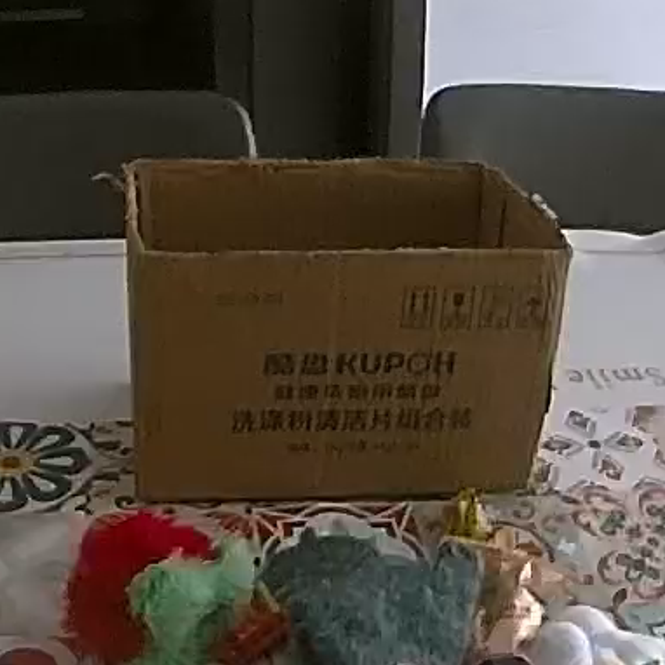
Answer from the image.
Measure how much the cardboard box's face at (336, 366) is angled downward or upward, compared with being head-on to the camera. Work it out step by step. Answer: Normal (right, down, forward): (0.16, 0.47, -0.87)
Result: Down by 30 deg
